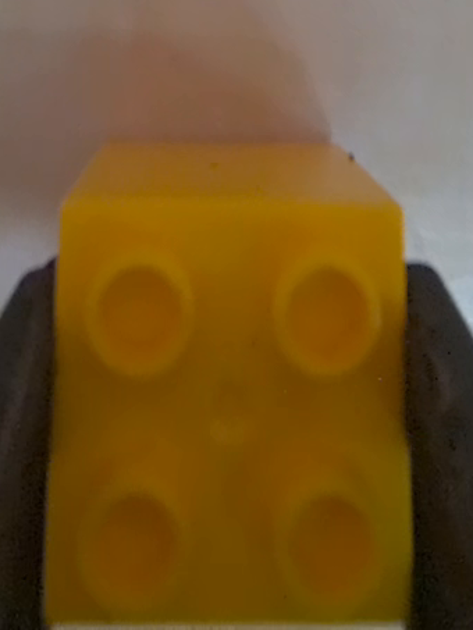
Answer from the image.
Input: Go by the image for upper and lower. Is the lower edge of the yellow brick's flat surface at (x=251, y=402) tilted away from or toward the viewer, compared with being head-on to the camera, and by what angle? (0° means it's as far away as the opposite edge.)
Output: Away by 19 degrees
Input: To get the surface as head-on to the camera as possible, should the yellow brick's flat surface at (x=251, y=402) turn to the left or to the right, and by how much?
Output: Turn it left by 5 degrees
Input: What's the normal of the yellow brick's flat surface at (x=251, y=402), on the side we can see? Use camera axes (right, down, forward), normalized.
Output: [0.06, 0.26, -0.96]
